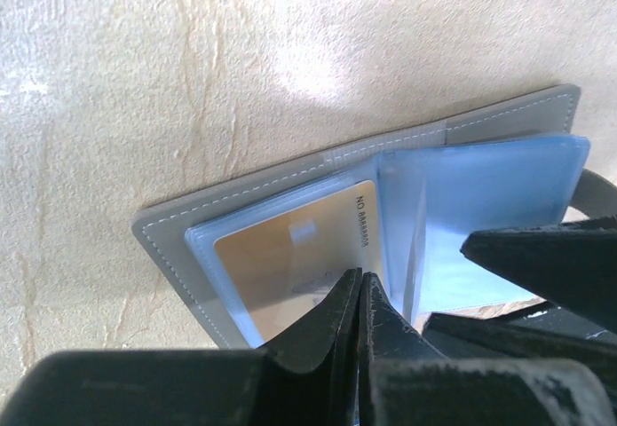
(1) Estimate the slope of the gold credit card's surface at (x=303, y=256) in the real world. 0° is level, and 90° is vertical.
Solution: 5°.
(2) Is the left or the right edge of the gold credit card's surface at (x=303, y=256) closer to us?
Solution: The left edge.
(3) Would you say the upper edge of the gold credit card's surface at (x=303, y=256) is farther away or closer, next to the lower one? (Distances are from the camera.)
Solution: Closer.
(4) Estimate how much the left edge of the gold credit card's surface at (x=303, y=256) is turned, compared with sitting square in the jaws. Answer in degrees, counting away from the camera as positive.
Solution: -28
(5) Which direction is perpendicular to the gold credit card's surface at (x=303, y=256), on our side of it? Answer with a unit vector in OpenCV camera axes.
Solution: x=0.33, y=0.56, z=-0.76
